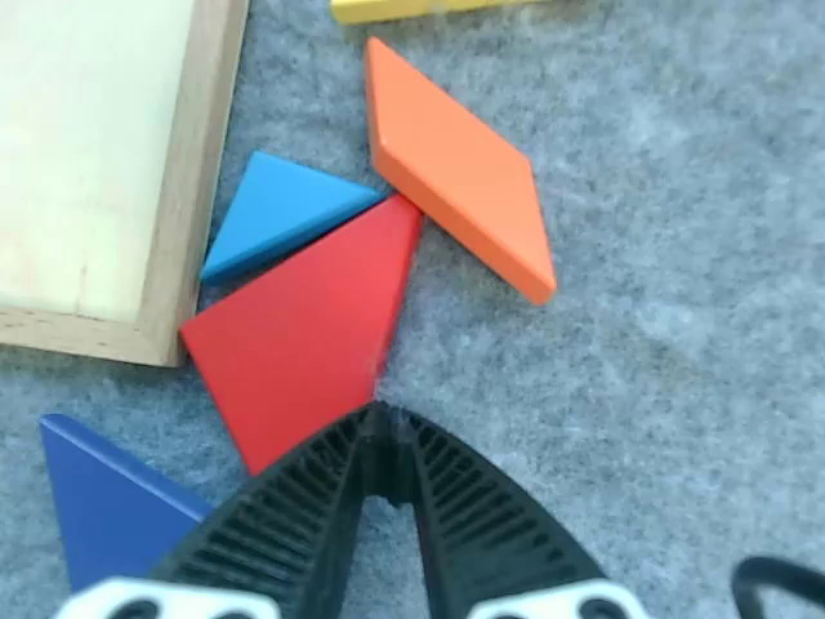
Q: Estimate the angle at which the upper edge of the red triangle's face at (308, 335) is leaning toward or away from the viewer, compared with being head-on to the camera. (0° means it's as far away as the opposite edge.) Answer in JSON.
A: {"direction": "away", "degrees": 6}
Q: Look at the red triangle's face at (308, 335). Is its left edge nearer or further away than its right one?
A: Further away
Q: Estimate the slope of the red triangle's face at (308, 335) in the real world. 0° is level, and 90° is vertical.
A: 1°
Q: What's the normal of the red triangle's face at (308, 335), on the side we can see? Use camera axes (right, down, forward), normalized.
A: x=-0.12, y=-0.14, z=-0.98
